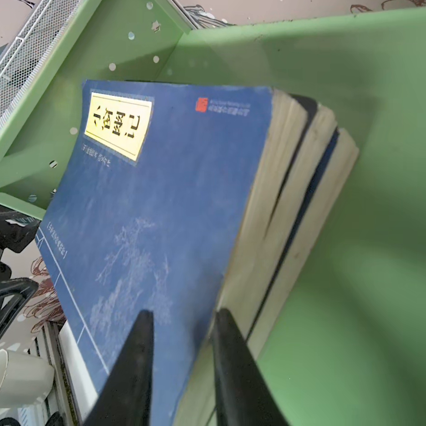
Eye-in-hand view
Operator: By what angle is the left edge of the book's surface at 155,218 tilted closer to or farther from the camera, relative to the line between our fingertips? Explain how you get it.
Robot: Normal (right, down, forward): (-0.68, -0.18, -0.71)
Line between the fingertips: (0.99, -0.01, 0.11)
Result: farther from the camera by 48 deg
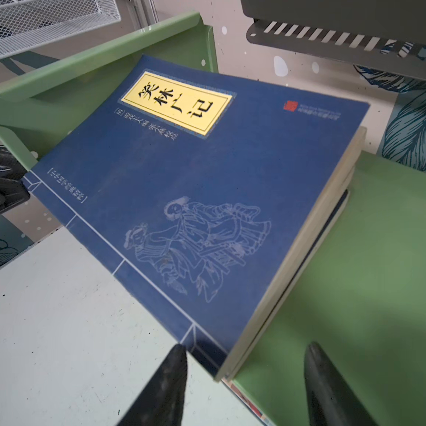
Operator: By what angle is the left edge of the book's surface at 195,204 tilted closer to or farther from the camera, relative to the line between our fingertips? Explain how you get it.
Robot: Normal (right, down, forward): (-0.37, -0.44, -0.82)
Line between the fingertips: (0.99, 0.00, -0.12)
Result: farther from the camera by 16 deg
